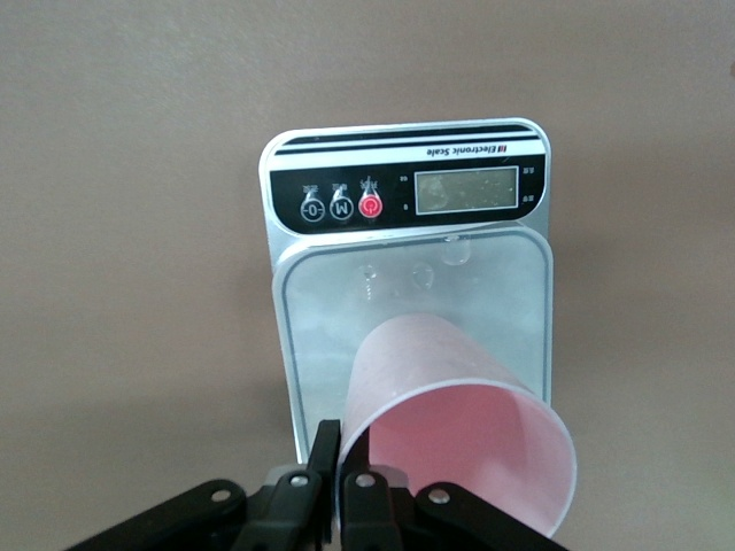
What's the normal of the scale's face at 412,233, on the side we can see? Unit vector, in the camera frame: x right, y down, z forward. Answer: x=0.07, y=0.23, z=-0.97
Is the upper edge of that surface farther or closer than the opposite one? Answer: Closer
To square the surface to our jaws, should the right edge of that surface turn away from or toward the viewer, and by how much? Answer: Turn it toward the viewer by 4 degrees
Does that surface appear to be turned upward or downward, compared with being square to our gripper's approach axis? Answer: Downward
